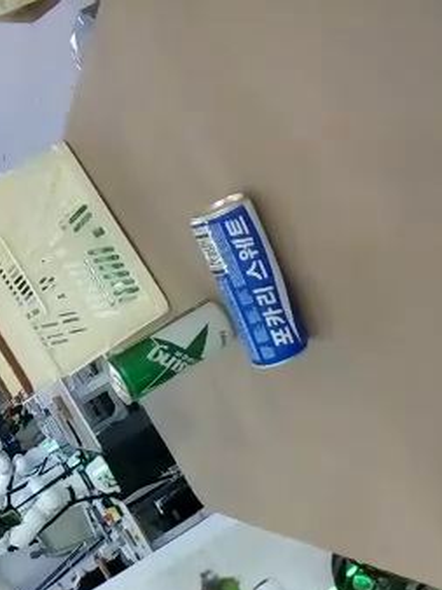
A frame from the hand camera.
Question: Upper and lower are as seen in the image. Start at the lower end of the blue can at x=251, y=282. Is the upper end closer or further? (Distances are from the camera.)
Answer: closer

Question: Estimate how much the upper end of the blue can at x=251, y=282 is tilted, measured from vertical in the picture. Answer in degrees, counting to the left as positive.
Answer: 22

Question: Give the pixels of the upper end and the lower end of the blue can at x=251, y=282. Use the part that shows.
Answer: x=217, y=201 and x=282, y=363

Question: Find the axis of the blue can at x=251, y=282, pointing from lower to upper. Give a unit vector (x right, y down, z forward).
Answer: [-0.37, -0.89, -0.25]

